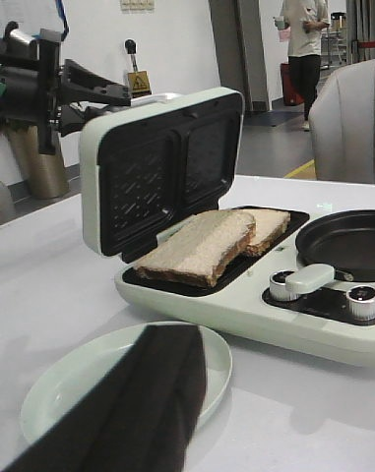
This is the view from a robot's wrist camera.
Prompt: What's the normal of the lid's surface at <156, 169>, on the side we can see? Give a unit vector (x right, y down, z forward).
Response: [0.72, 0.52, -0.45]

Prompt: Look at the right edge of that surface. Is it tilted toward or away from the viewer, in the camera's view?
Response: Away

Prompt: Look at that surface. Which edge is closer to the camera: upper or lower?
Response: Upper

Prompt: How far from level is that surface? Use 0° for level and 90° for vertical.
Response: 65°

